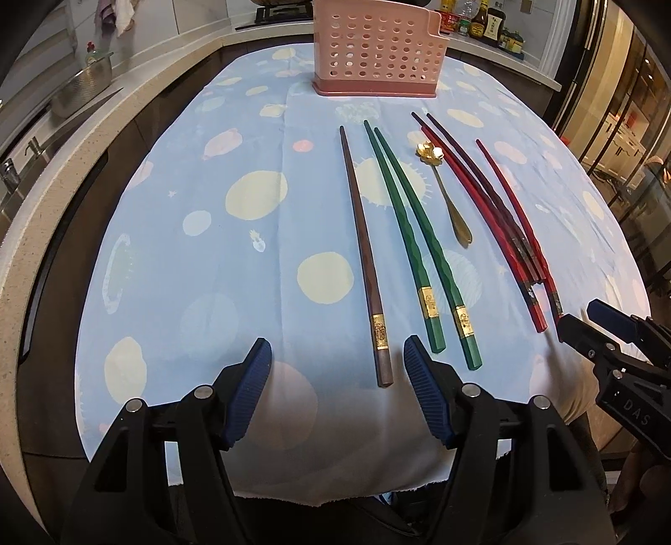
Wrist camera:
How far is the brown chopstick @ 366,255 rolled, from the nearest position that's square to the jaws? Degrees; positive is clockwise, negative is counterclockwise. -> -7
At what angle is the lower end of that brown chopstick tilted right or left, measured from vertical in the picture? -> Right by 10 deg.
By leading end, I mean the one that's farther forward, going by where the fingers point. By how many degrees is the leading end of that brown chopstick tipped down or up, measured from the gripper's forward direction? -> Up by 46 deg.
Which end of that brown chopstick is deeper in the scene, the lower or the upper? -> Upper.
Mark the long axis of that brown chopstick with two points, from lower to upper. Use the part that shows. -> 385,387 and 340,126
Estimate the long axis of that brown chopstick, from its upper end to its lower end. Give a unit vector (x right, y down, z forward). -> x=0.09, y=0.88, z=-0.48
